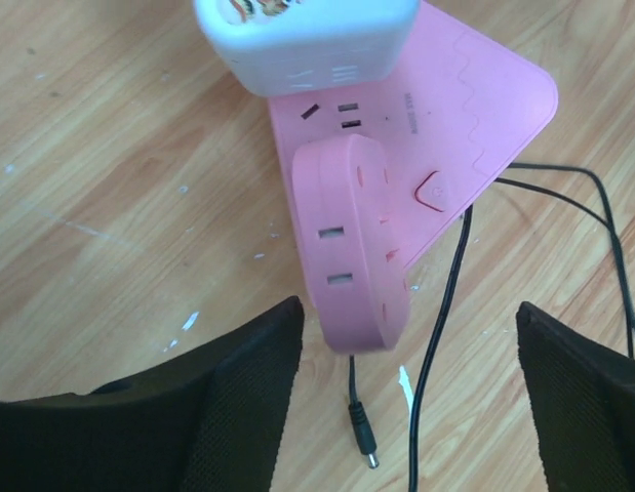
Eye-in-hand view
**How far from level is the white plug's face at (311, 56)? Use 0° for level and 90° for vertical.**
88 degrees

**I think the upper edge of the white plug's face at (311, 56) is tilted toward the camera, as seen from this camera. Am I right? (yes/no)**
yes

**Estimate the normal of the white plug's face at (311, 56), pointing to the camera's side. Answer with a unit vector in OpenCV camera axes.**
(0.21, 0.98, 0.04)

